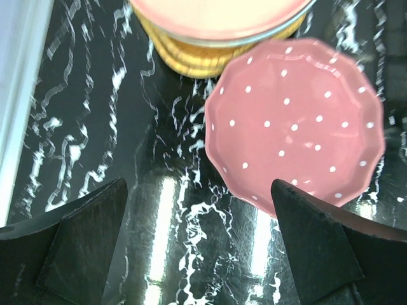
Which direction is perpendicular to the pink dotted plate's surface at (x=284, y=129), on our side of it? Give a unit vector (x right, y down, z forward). (0.04, -0.09, -1.00)
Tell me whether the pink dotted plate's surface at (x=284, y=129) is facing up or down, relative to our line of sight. up
